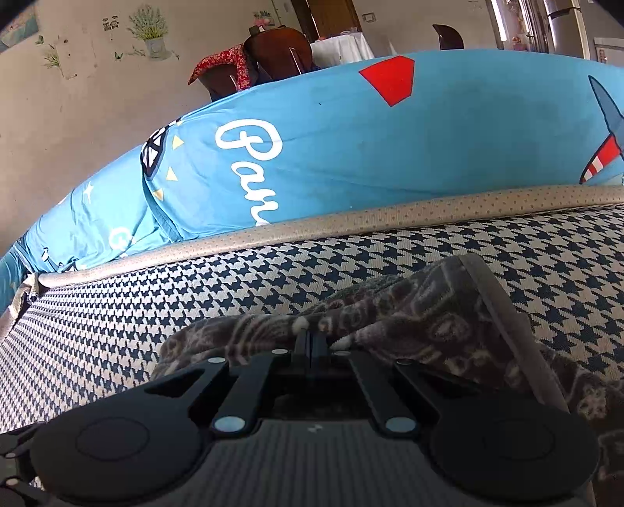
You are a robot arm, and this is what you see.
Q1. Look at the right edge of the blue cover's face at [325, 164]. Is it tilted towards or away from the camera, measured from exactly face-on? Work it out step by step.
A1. Normal (right, down, forward): [-0.26, 0.32, -0.91]
Result: towards the camera

